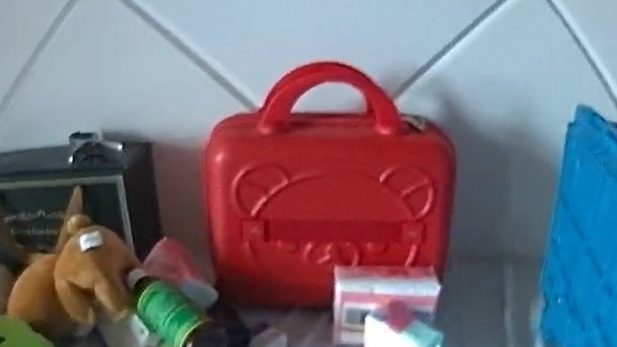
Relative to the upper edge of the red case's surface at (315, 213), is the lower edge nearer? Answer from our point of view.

No

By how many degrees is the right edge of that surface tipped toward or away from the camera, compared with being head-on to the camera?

0 deg

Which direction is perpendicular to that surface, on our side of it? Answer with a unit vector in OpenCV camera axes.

x=-0.02, y=0.29, z=-0.96

